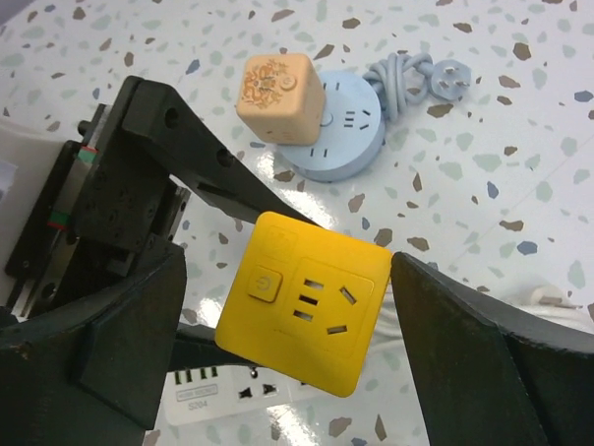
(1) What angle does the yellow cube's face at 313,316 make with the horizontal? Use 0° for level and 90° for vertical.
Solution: 4 deg
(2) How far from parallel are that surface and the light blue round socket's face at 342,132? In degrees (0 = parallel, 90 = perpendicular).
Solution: 9 deg
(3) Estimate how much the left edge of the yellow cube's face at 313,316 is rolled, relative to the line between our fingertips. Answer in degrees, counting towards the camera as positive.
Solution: -9
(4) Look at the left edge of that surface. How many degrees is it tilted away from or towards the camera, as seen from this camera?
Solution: away from the camera by 6 deg
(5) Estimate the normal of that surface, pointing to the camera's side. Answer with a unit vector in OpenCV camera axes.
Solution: x=-0.15, y=-0.20, z=-0.97
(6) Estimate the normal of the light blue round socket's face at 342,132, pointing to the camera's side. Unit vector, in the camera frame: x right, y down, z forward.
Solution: x=-0.30, y=-0.22, z=-0.93
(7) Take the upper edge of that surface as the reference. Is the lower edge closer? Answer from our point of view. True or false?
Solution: true
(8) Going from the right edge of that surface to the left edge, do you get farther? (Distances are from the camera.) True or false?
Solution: true
